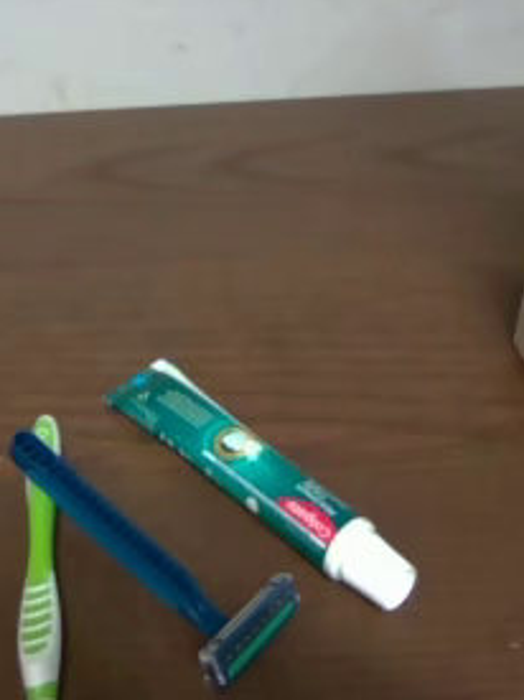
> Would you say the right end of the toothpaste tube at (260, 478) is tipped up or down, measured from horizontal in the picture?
Down
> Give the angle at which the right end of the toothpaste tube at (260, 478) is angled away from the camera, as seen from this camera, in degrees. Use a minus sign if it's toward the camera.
-31
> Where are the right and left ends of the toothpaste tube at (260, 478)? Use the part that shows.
(407, 594) and (126, 371)
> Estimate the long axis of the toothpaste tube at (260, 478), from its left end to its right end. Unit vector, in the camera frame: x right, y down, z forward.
(0.70, 0.44, -0.56)
